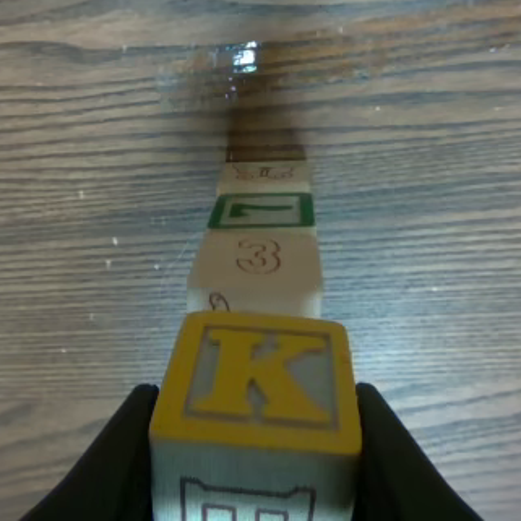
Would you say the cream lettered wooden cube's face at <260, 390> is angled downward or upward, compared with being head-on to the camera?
Up.

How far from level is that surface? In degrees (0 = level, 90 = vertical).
78 degrees.

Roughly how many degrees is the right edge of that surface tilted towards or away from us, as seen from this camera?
2 degrees away.

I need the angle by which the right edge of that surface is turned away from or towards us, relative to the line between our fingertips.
0 degrees.

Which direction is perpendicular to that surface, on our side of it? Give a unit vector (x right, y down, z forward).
[0.03, -0.79, -0.61]

